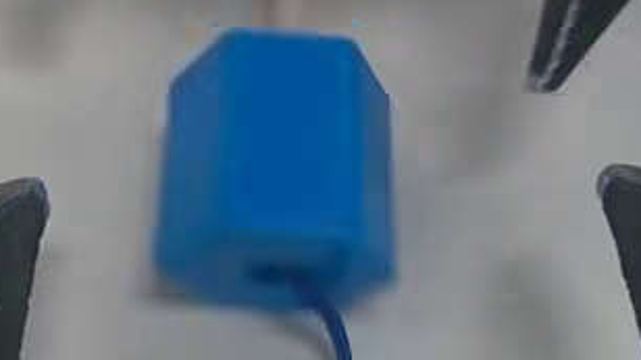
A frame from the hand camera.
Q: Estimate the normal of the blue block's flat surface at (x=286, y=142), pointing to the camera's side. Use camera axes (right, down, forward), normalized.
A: x=0.11, y=-0.45, z=-0.89
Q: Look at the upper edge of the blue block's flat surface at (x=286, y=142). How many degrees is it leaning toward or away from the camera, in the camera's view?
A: 30° away from the camera
